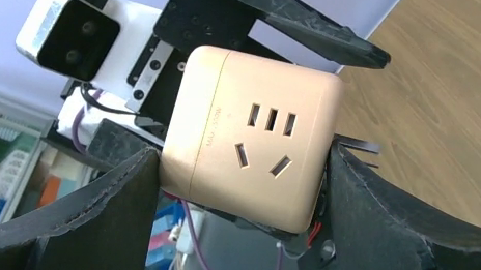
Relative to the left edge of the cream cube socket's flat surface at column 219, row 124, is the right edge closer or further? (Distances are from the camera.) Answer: closer
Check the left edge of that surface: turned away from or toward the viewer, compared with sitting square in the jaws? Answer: away
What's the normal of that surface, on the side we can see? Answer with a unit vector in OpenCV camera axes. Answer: x=-0.20, y=-0.05, z=-0.98
